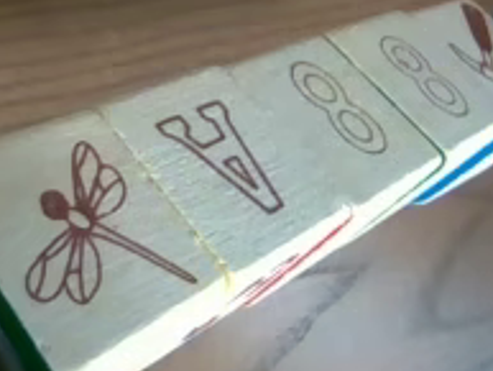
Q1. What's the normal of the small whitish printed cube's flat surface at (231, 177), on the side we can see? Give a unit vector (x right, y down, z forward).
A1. x=0.57, y=-0.52, z=-0.64

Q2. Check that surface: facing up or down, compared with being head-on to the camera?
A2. Up

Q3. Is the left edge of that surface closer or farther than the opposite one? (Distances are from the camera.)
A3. Closer

